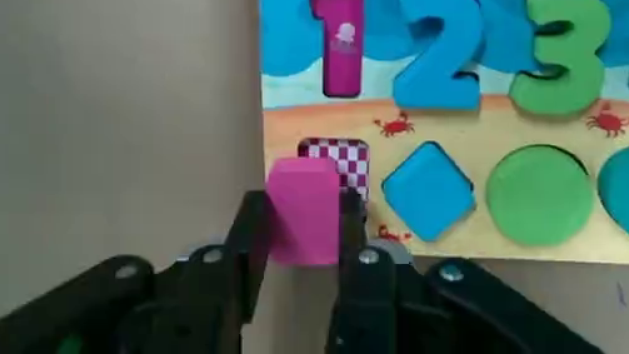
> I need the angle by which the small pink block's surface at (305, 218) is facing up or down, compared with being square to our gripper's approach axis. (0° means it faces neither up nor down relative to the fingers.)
1° down
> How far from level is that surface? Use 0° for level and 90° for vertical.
8°
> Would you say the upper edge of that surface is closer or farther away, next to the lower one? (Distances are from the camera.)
Closer
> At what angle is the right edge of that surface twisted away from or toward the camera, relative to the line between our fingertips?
0°
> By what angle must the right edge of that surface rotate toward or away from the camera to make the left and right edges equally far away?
Turn it 4° away from the camera
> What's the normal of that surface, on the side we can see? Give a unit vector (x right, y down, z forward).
x=-0.04, y=0.37, z=-0.93
